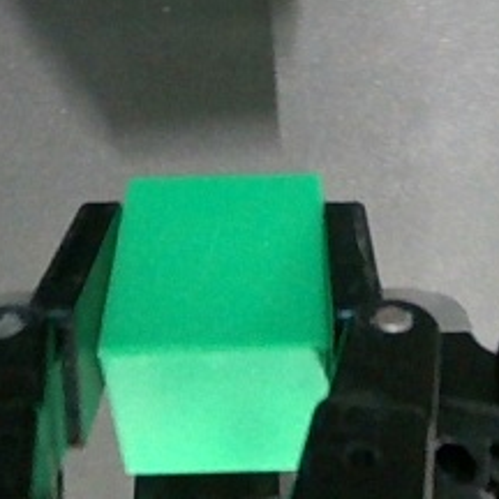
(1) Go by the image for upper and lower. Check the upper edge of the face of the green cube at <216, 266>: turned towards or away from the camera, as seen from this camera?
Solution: Away.
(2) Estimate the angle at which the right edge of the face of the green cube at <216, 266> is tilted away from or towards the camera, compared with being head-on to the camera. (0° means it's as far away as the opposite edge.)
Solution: 4° towards.
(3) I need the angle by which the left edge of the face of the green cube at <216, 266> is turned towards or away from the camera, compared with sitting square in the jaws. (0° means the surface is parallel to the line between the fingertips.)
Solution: 1° towards.
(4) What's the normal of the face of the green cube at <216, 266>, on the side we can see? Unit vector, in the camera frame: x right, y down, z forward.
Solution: [-0.03, -0.63, -0.77]
